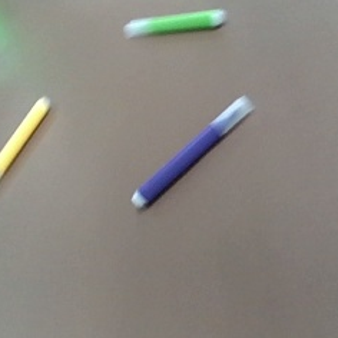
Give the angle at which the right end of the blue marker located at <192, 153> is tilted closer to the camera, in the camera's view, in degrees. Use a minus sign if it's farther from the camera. -5
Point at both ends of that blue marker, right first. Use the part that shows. <249, 100> and <135, 205>
